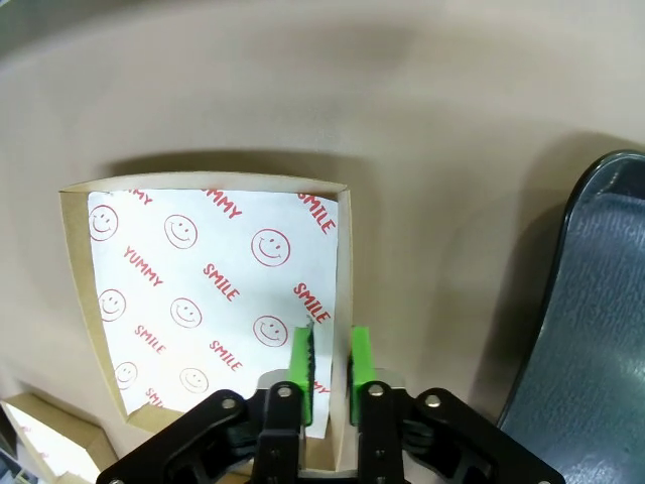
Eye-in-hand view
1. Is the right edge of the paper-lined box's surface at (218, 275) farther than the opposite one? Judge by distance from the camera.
no
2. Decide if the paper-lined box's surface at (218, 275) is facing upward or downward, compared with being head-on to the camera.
down
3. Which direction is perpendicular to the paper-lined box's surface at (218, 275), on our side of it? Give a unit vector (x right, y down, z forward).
x=-0.09, y=0.32, z=-0.94
